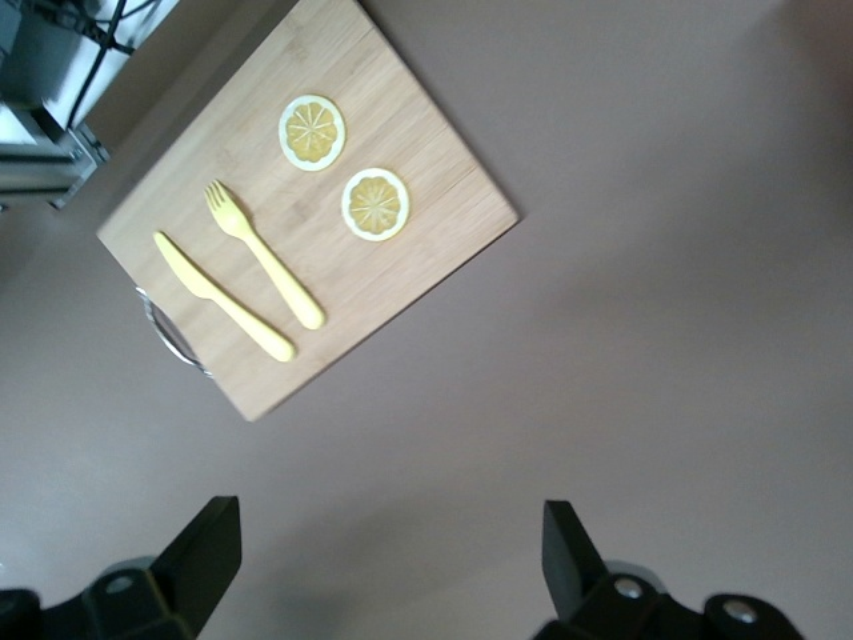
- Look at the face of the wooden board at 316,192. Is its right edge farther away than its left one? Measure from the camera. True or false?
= False
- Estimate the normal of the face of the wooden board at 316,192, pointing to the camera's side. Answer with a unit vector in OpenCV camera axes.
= [-0.21, 0.24, -0.95]
